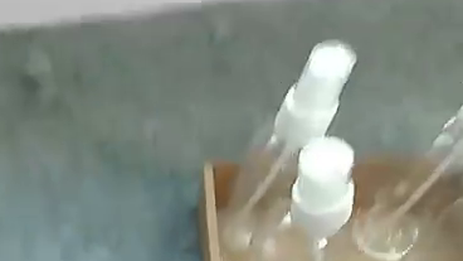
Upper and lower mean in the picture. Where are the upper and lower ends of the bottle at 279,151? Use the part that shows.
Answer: 347,45 and 218,244
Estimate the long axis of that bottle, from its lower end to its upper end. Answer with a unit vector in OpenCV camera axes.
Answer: (0.22, -0.51, -0.83)
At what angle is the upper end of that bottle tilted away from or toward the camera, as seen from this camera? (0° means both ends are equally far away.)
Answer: toward by 59°
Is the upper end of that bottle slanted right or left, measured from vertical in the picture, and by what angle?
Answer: right by 33°
